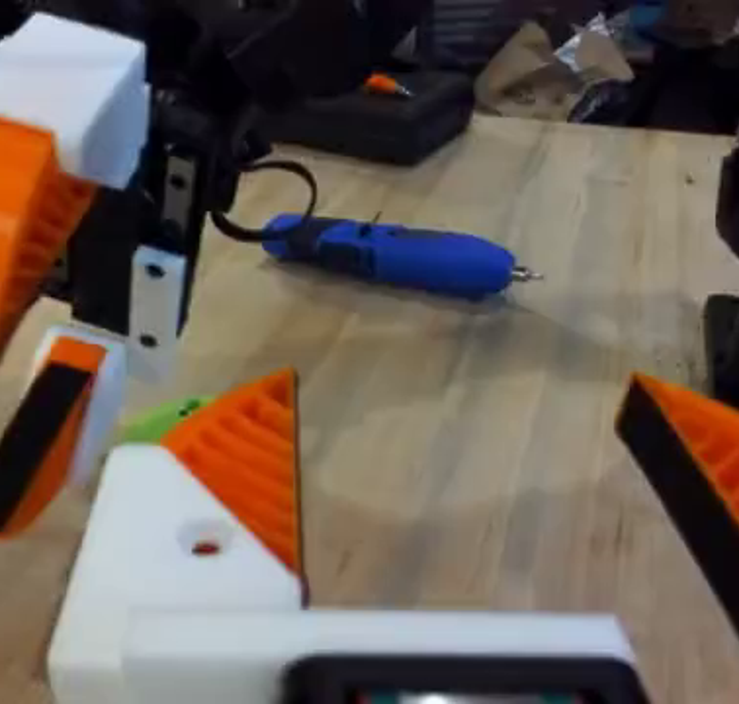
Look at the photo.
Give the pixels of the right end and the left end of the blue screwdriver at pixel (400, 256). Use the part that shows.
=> (541, 279) and (265, 234)
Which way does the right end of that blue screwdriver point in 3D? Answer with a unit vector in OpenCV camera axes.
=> [0.94, 0.21, -0.29]
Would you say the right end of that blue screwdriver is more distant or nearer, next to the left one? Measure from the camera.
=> Nearer
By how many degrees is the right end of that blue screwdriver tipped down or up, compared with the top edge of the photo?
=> Down by 9°
